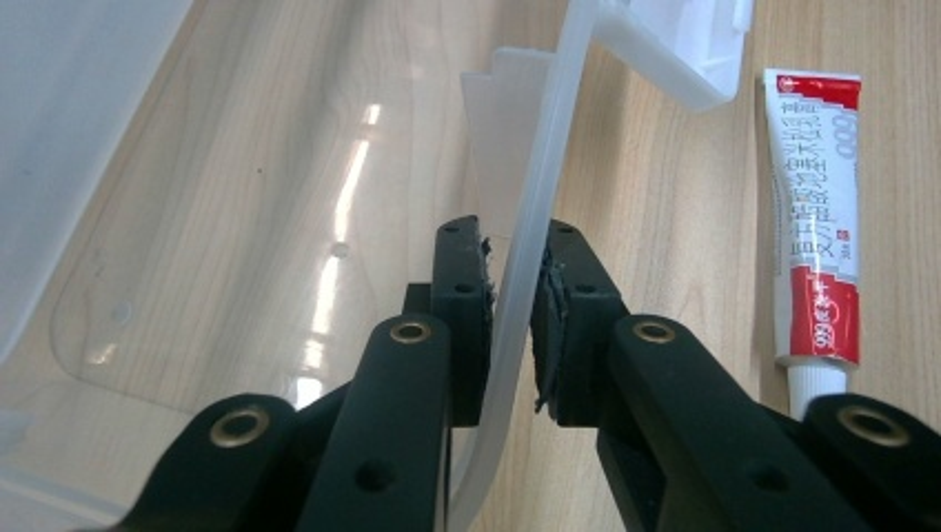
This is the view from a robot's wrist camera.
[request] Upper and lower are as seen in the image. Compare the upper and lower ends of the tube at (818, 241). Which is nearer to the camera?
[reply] the lower end
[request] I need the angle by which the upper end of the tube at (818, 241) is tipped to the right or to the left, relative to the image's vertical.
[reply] 1° to the left
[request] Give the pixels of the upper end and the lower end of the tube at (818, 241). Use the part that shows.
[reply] (814, 59) and (822, 421)
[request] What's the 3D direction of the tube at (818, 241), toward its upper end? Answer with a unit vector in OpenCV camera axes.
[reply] x=0.23, y=-0.91, z=0.34
